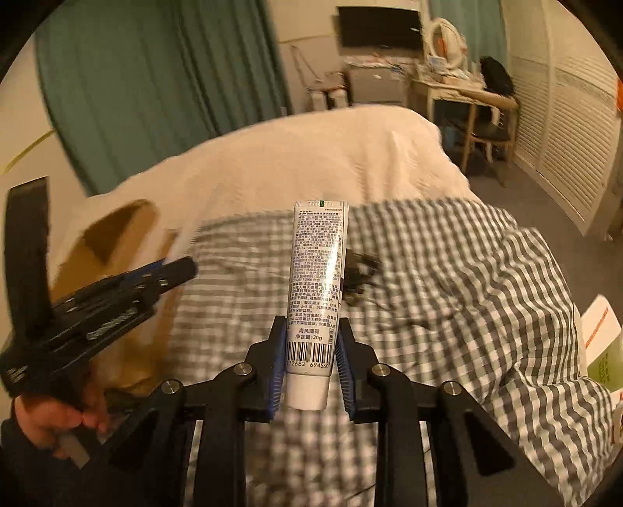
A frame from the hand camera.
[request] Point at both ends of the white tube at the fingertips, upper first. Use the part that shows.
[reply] (x=323, y=199) and (x=305, y=410)
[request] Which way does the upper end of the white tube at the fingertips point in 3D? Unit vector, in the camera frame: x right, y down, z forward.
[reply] [0.09, -0.97, 0.22]
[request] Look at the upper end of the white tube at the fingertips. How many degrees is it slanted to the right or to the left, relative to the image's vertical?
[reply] to the right by 5 deg
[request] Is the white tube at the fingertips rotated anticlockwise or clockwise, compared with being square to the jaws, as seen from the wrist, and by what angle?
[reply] clockwise by 5 deg
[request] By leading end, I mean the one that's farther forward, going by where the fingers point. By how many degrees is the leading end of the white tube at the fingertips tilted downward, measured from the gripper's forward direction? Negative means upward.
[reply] -64
